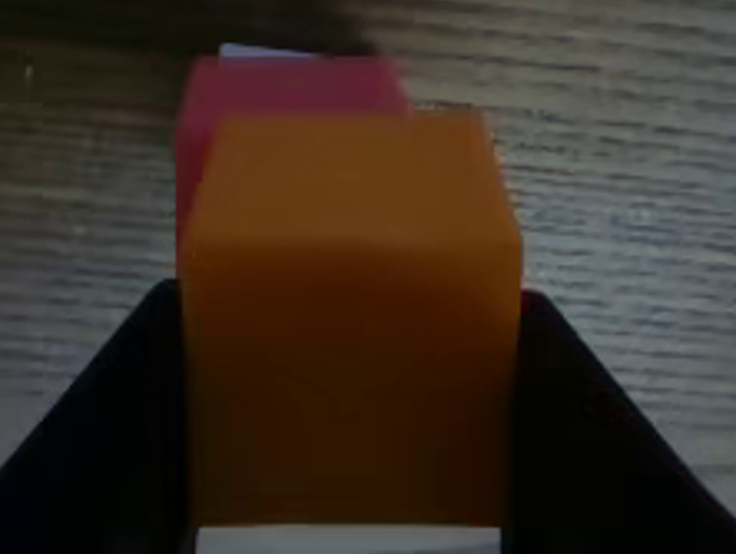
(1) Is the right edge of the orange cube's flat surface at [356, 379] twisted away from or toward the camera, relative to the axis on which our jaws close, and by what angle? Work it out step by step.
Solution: Normal (right, down, forward): x=0.03, y=0.35, z=-0.94
Line between the fingertips: x=1.00, y=0.03, z=-0.03
Result: away by 4°
